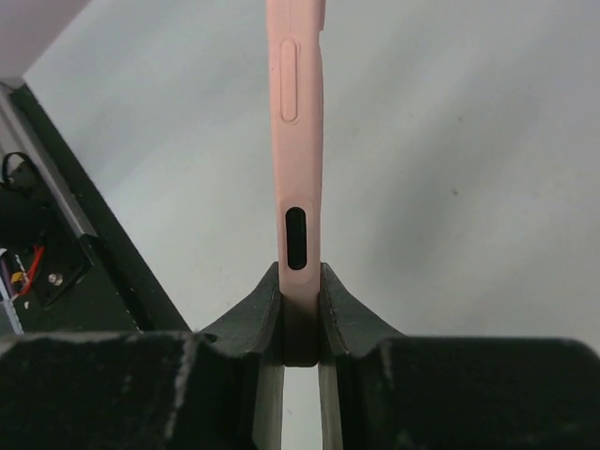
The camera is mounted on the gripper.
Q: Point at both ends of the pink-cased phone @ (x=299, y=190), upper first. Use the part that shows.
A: (x=297, y=0) and (x=301, y=365)
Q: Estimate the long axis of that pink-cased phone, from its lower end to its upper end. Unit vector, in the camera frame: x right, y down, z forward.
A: (-0.01, -0.95, -0.32)
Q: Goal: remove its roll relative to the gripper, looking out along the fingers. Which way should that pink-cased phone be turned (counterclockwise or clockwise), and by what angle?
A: 0°
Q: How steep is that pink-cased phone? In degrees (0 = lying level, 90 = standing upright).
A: 33°
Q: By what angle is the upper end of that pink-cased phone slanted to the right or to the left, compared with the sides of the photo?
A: to the left by 1°
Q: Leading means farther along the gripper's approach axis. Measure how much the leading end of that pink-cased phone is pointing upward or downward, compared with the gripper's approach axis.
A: upward by 58°
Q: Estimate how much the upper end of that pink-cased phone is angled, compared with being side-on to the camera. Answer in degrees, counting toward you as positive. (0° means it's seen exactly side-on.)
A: 17
